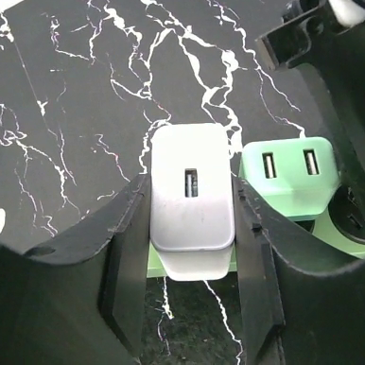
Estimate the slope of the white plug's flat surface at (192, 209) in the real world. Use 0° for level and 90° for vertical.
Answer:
12 degrees
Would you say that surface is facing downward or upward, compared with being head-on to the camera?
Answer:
upward
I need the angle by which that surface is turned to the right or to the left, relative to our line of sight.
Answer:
0 degrees
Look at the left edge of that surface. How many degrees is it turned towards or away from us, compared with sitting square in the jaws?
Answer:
0 degrees
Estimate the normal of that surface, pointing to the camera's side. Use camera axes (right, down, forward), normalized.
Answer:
x=-0.02, y=-0.41, z=-0.91
